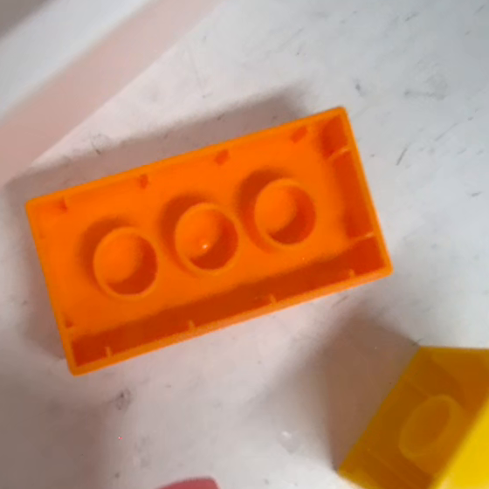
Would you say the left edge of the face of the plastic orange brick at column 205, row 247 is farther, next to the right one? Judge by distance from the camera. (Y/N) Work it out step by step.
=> Normal (right, down, forward): (0.25, -0.17, -0.95)
Result: N
